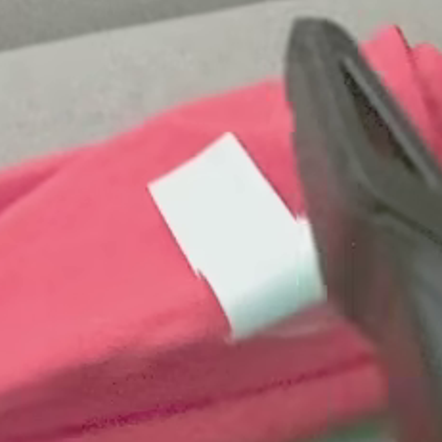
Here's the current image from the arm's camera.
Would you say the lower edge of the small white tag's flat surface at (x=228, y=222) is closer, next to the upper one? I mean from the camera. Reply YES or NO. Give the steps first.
Normal (right, down, forward): [-0.37, -0.71, -0.60]
Result: YES

